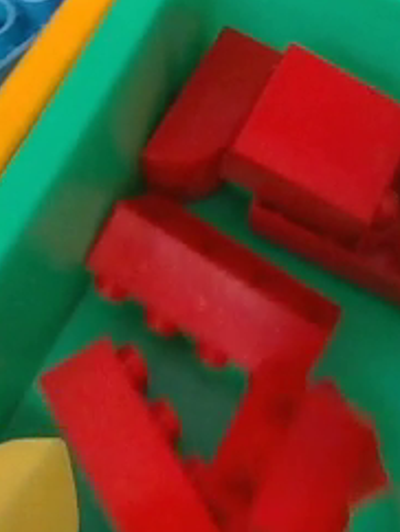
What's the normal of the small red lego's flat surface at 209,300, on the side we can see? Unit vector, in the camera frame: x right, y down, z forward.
x=-0.22, y=-0.01, z=-0.98

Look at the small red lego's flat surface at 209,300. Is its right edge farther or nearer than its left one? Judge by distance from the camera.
nearer

